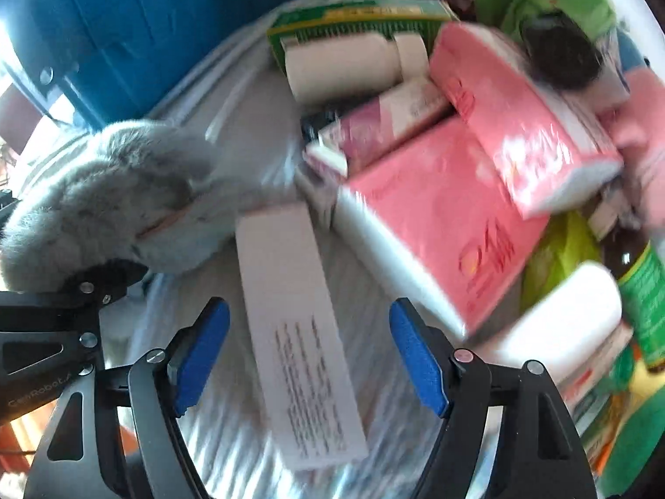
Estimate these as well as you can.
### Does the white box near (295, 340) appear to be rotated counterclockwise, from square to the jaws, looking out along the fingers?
yes

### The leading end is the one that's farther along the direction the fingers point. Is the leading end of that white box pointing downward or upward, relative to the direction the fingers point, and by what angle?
up by 51°

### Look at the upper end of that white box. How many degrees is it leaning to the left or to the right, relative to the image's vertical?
left by 13°

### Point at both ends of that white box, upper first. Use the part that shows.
(268, 206) and (328, 469)

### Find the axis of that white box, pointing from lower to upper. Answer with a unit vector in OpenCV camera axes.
[-0.25, -0.92, 0.30]

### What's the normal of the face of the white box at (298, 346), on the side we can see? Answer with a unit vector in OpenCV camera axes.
[0.06, -0.33, -0.94]

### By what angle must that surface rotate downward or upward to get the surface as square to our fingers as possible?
turn it down by 39°

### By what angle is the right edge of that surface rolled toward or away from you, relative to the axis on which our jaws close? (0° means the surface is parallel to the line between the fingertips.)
toward by 1°

